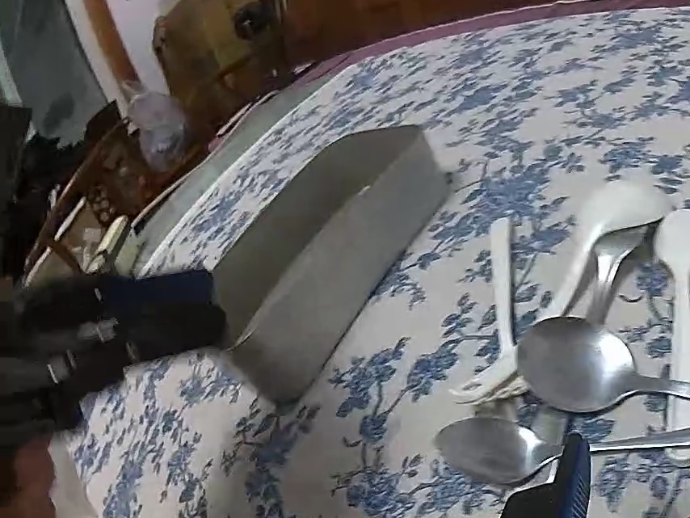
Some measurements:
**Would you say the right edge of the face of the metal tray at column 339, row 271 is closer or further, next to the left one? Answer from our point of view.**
Further.

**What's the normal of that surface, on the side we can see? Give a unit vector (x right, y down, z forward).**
[0.59, 0.07, -0.80]

